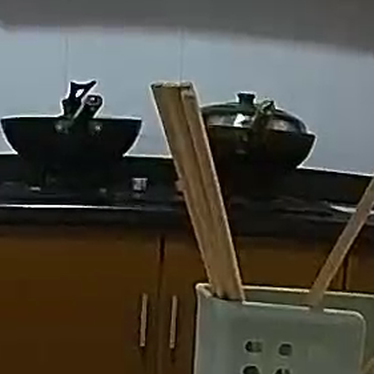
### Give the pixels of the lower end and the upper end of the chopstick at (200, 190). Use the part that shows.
(229, 302) and (170, 79)

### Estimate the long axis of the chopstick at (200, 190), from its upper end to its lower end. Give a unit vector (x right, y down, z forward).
x=0.24, y=0.92, z=0.31

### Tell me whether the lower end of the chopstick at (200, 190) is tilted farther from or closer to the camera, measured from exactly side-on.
Farther from the camera.

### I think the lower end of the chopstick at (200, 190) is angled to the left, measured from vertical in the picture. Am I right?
No.

